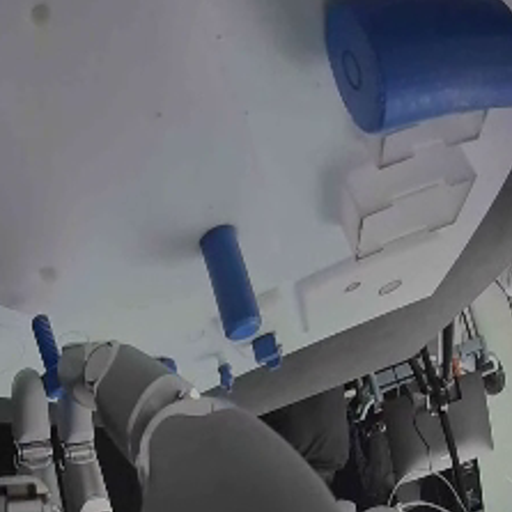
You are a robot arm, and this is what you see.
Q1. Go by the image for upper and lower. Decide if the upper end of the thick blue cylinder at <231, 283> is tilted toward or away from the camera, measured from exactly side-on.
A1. Away.

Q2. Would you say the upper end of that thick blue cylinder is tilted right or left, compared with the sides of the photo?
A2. Left.

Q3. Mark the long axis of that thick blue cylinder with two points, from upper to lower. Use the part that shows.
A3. <214, 228> and <246, 338>

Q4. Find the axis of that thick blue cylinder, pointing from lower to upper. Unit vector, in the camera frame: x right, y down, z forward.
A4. [-0.33, -0.81, 0.49]

